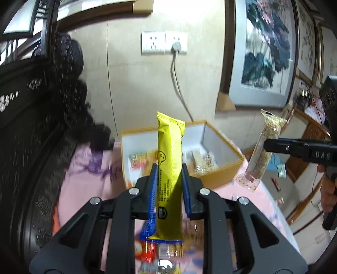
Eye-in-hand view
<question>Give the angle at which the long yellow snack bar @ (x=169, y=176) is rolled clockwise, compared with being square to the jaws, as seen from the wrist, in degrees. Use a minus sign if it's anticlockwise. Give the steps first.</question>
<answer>Ends: upper (x=170, y=112); lower (x=168, y=240)
Axis, lower to upper (right, down, forward): (0.01, -0.91, 0.41)
Fingers: (-0.01, -0.28, 0.96)
Result: 1</answer>
